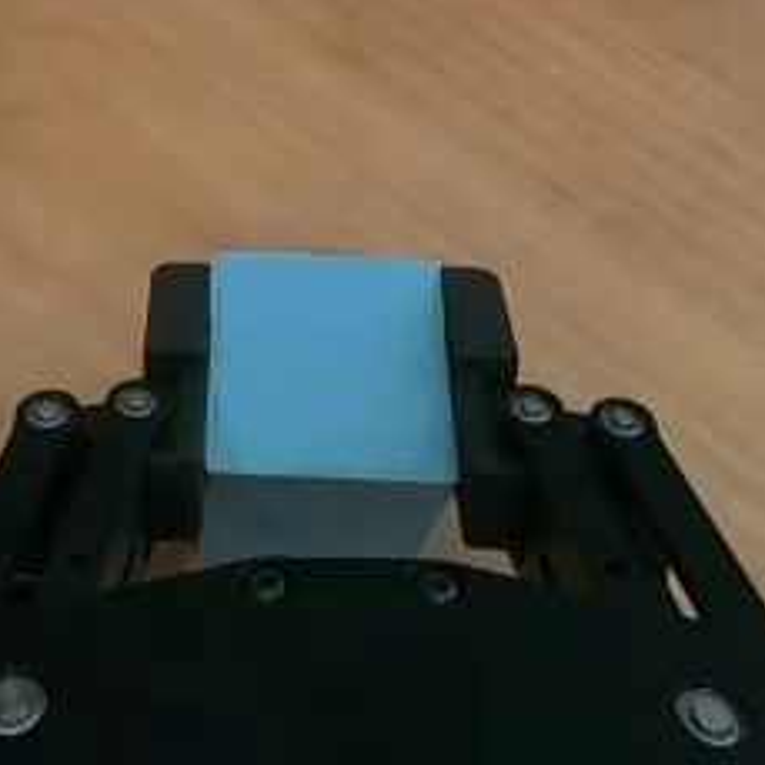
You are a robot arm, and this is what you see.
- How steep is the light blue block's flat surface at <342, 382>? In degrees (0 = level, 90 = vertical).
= 8°
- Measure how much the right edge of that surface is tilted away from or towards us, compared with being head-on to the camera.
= away from us by 2°
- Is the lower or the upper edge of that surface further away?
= the upper edge
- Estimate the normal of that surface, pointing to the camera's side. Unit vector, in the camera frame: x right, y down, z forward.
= [0.06, -0.51, -0.86]
